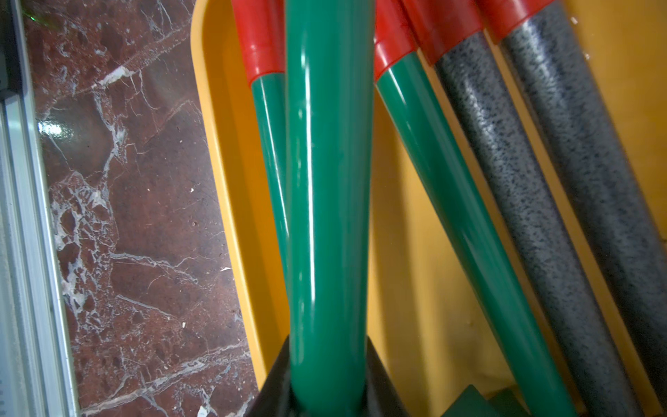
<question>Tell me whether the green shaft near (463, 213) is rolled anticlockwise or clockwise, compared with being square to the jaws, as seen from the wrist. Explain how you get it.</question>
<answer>Ends: upper (395, 63); lower (555, 416)
Axis, lower to upper (right, down, forward): [-0.48, -0.87, -0.11]
Fingers: [-0.02, -0.44, 0.90]
Result: Anticlockwise</answer>
